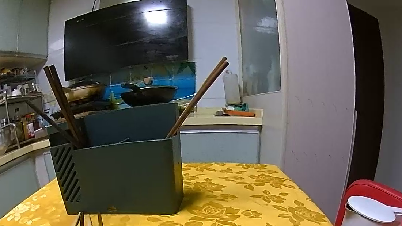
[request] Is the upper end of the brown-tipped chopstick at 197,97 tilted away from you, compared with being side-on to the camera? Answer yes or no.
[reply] yes
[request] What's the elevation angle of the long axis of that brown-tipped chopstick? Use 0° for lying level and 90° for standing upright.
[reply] 52°
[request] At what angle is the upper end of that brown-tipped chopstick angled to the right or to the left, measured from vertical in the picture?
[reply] right by 36°
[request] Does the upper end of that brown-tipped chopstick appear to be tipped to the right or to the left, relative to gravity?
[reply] right
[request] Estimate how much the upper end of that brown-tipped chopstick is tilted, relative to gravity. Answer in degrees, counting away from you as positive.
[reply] 19
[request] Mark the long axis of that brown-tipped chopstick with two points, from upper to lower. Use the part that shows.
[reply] 227,58 and 168,139
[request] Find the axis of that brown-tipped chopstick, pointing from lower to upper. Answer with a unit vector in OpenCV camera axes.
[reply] (0.53, -0.81, 0.26)
